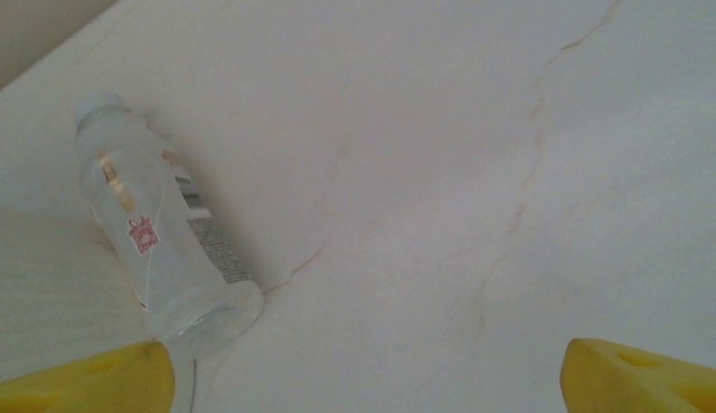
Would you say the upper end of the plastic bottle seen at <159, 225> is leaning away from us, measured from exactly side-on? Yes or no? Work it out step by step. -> Ends: upper <91, 96>; lower <223, 345>
Axis, lower to upper (right, down, forward): [-0.57, -0.74, 0.35]
Result: Yes
